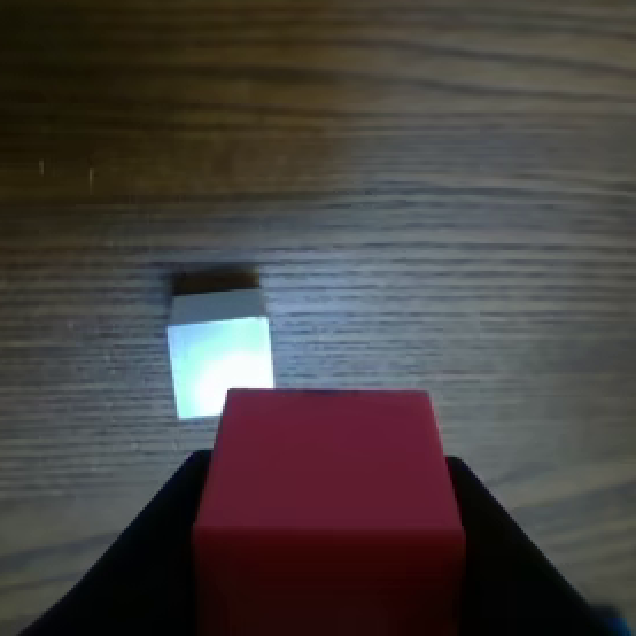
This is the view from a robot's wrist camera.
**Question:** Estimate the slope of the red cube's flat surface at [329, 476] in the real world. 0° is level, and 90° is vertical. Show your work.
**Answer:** Normal (right, down, forward): x=0.03, y=-0.89, z=-0.45
Up: x=0.13, y=0.29, z=-0.95
Result: 80°

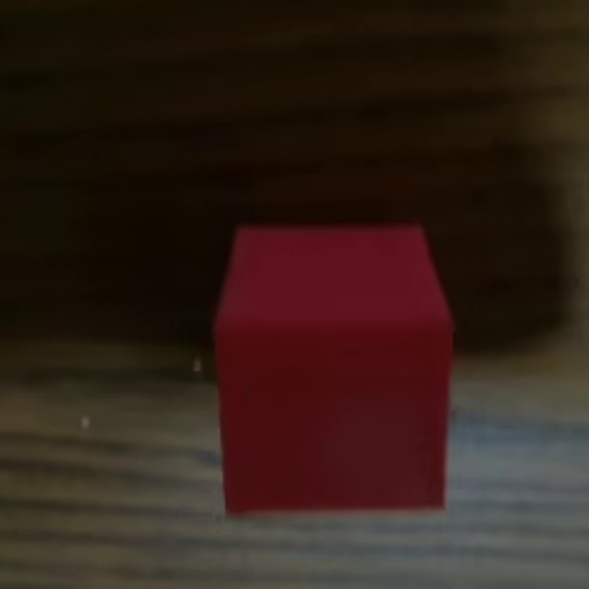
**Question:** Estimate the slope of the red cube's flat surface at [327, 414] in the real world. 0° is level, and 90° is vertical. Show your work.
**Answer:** Normal (right, down, forward): x=-0.02, y=0.41, z=-0.91
Up: x=-0.01, y=0.44, z=-0.90
Result: 2°

